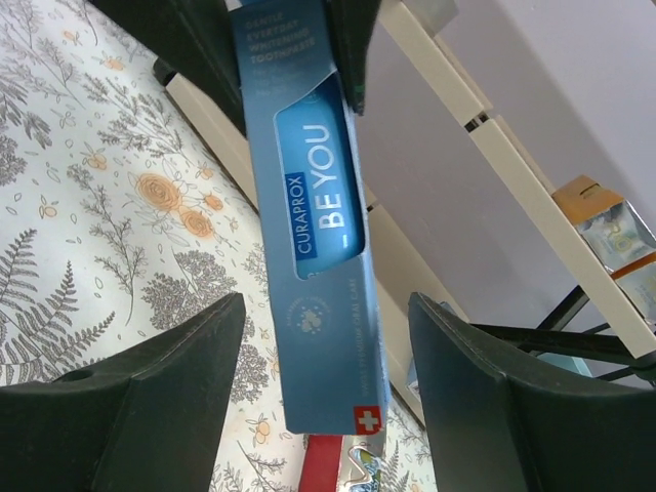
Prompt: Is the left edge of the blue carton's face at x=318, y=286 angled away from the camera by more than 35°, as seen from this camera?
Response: No.

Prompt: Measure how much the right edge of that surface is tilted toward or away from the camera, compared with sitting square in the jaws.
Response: 17° toward.

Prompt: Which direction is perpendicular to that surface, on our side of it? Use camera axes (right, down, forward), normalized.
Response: (-0.30, 0.00, -0.95)

